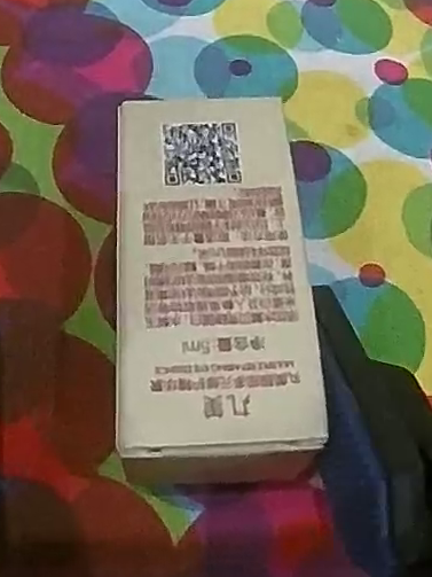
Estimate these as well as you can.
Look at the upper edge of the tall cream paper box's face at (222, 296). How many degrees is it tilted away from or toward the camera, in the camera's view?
20 degrees away from the camera
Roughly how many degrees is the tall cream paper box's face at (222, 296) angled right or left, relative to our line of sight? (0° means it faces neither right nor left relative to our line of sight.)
4 degrees right
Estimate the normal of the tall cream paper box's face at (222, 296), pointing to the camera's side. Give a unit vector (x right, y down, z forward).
x=0.06, y=-0.34, z=-0.94
